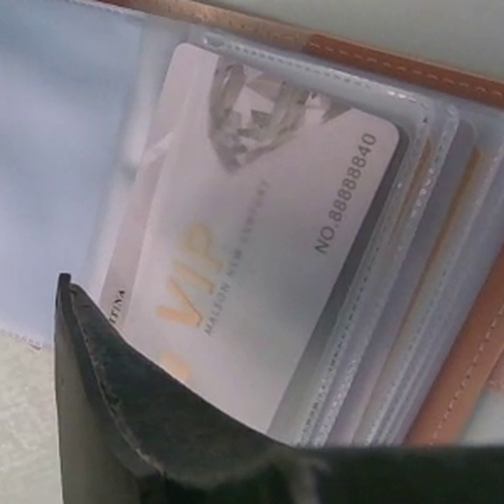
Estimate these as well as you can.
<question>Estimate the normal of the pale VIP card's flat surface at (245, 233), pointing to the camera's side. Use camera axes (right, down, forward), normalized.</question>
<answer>(-0.52, 0.14, -0.84)</answer>
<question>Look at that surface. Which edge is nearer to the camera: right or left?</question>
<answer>Right.</answer>
